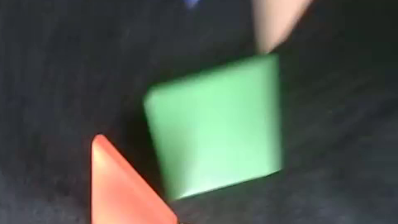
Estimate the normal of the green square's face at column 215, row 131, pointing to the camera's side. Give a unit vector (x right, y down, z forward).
x=0.28, y=0.27, z=-0.92

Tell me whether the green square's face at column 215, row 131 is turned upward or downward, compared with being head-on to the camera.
downward

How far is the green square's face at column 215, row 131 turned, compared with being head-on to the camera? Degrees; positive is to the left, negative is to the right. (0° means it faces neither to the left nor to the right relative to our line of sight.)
-19

